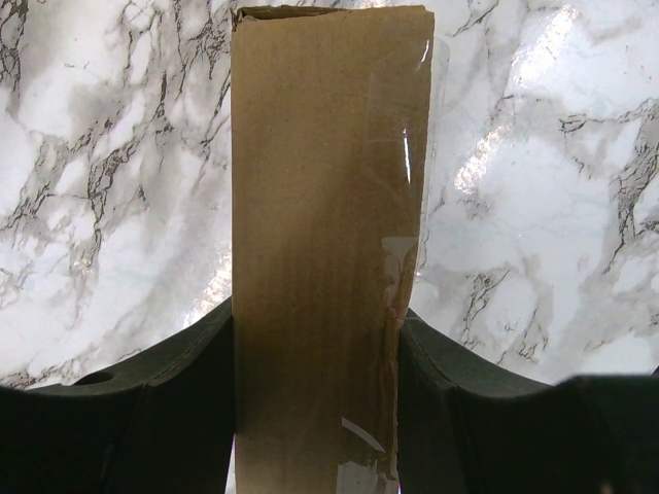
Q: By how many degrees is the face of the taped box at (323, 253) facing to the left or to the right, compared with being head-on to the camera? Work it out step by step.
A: Normal (right, down, forward): (-0.12, 0.16, -0.98)
Result: 8 degrees left
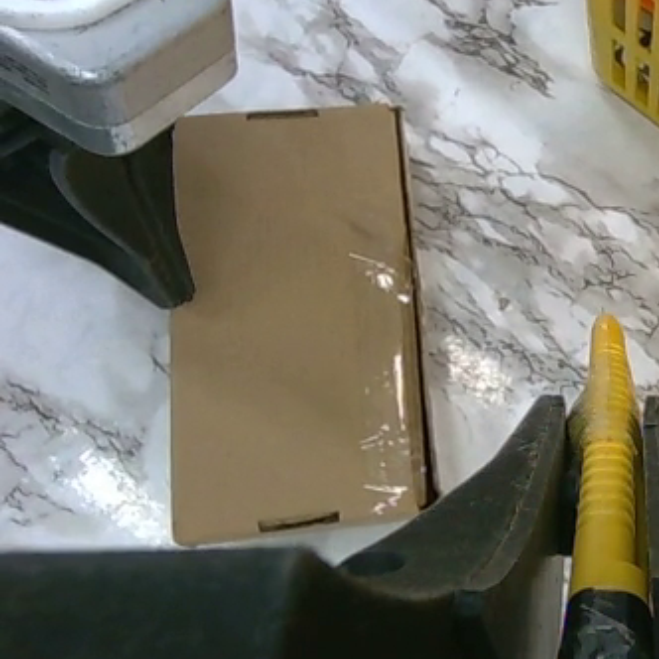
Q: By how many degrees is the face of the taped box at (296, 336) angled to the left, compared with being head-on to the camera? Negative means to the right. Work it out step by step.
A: Normal (right, down, forward): (-0.22, -0.24, -0.95)
Result: 15
